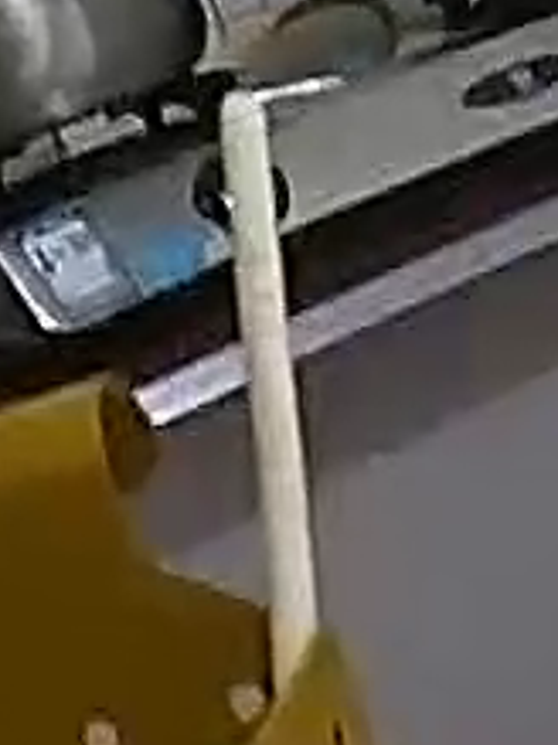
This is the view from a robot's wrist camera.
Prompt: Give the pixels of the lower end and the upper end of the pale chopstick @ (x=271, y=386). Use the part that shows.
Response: (x=299, y=687) and (x=240, y=86)

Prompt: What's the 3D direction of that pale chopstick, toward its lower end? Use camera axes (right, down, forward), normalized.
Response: x=0.09, y=0.94, z=-0.34

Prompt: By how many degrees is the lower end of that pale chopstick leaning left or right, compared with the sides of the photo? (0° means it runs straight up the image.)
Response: Right by 6°.

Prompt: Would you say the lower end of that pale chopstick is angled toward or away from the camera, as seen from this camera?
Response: Toward.

